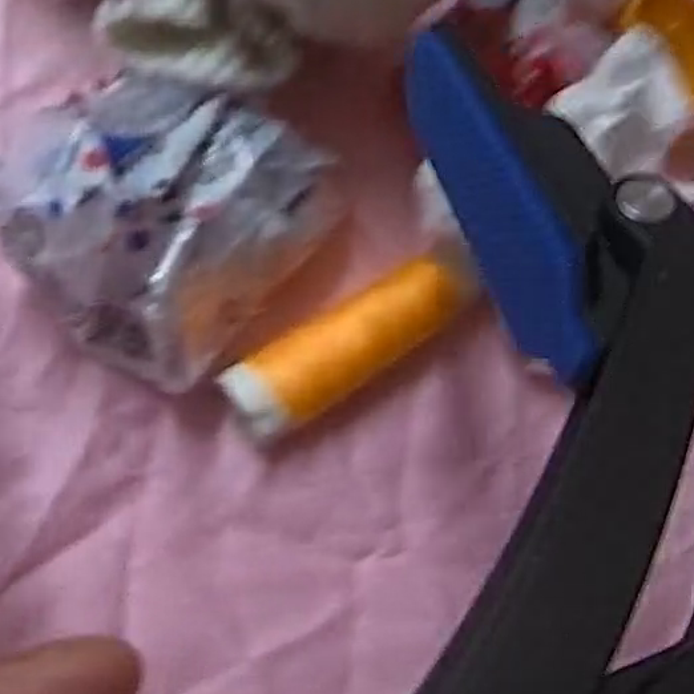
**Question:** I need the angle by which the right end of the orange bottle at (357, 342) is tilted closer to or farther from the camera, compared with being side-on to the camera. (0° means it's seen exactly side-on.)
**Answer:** 23 deg farther from the camera

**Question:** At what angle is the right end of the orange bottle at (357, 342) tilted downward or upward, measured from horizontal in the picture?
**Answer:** 33 deg upward

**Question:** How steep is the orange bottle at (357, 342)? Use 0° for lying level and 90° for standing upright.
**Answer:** 0 deg

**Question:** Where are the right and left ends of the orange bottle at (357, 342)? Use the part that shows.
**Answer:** (471, 260) and (236, 414)

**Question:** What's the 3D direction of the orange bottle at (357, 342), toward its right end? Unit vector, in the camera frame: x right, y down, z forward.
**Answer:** x=0.77, y=-0.52, z=0.37

